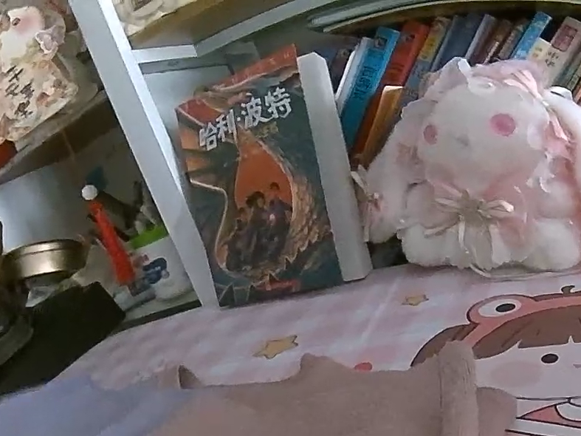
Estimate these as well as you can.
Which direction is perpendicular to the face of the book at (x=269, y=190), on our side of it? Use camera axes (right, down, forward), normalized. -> (-0.64, 0.08, -0.76)
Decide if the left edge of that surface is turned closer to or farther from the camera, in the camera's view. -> Farther.
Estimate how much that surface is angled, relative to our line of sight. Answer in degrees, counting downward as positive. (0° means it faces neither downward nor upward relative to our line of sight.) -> 3
